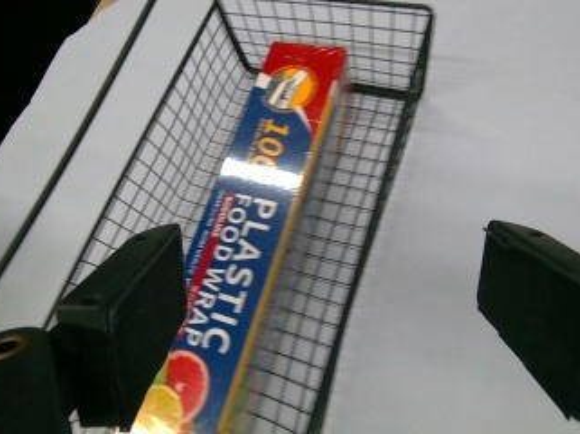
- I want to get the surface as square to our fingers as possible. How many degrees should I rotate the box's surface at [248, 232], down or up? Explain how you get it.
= Normal (right, down, forward): (-0.22, -0.35, -0.91)
Fingers: (0.02, -0.29, 0.96)
Result: Turn it down by 38°
